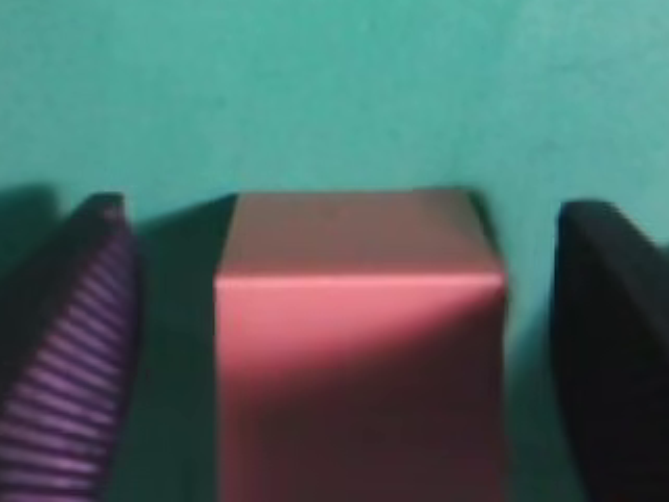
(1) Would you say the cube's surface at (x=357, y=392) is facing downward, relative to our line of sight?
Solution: Yes.
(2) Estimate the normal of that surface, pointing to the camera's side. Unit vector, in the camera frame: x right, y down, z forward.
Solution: x=-0.01, y=0.34, z=-0.94
